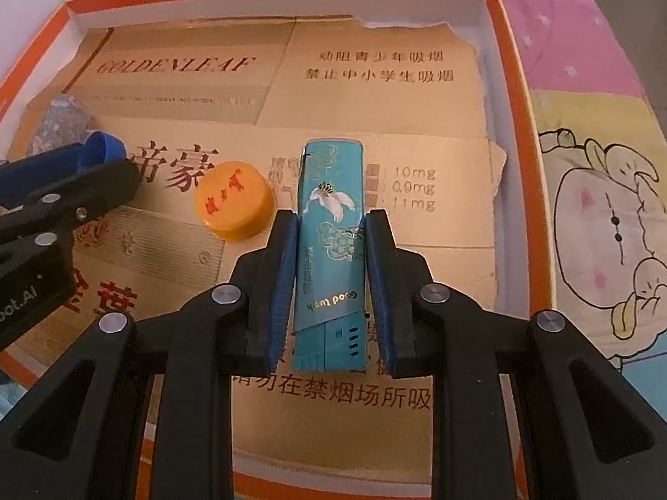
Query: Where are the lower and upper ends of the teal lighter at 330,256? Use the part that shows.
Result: 325,371 and 335,139
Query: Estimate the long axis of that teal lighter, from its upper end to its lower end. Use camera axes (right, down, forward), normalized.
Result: (-0.04, 0.97, -0.25)
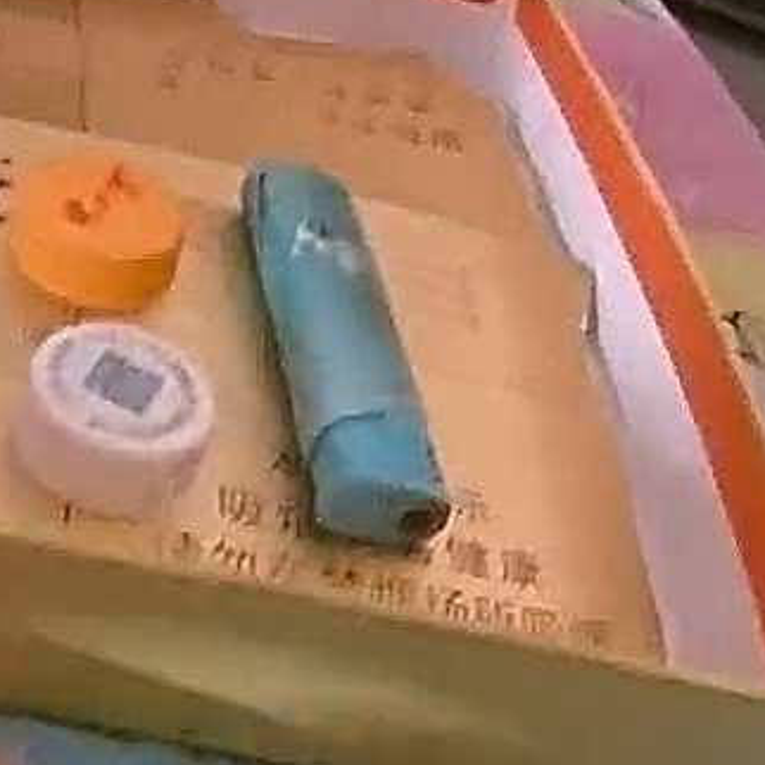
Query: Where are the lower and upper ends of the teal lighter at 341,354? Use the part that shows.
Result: 391,556 and 280,156
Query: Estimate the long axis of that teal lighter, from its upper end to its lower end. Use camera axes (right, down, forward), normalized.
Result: (0.20, 0.69, -0.69)
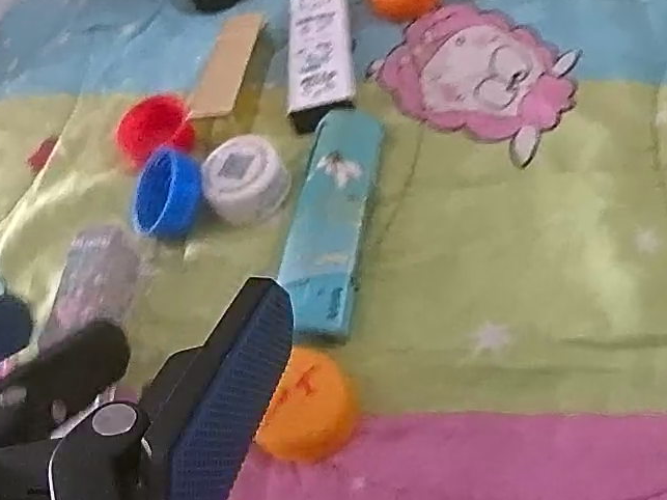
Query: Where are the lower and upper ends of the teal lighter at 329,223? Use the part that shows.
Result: 312,338 and 350,109
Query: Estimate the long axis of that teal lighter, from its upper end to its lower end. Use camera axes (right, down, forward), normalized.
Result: (-0.14, 0.85, -0.51)
